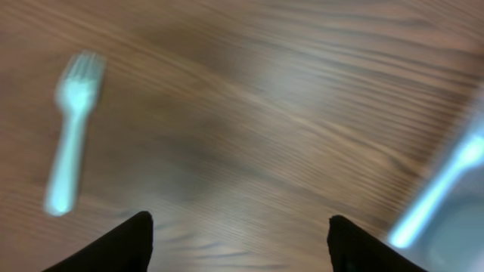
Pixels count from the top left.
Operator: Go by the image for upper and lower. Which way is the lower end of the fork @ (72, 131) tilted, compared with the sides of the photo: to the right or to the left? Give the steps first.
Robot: Ends: lower (58, 215); upper (85, 50)
Result: To the left.
